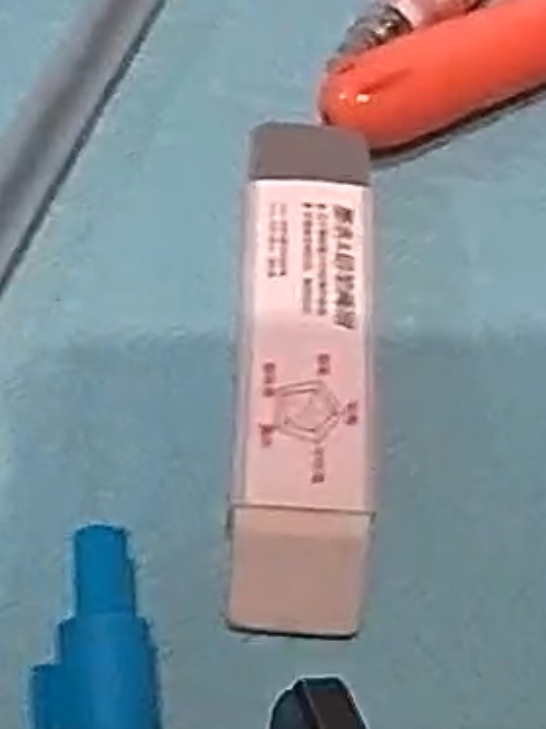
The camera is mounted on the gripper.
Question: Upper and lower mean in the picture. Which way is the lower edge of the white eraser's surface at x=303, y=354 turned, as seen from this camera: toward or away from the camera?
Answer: toward

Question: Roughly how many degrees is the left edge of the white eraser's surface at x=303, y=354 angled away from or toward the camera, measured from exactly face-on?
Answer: toward by 6°

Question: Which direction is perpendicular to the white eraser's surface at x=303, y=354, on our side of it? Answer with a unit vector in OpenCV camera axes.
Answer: (0.07, -0.48, -0.87)

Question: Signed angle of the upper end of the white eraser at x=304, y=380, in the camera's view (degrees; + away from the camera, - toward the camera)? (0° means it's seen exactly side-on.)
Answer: 28

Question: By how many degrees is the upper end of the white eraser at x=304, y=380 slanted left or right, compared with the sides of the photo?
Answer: right by 1°

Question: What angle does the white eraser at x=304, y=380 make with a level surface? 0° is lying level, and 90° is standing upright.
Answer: 2°

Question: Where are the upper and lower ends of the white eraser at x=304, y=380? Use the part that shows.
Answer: x=306, y=124 and x=295, y=635

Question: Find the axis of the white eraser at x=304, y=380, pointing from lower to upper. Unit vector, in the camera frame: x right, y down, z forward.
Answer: (0.03, -0.89, 0.46)

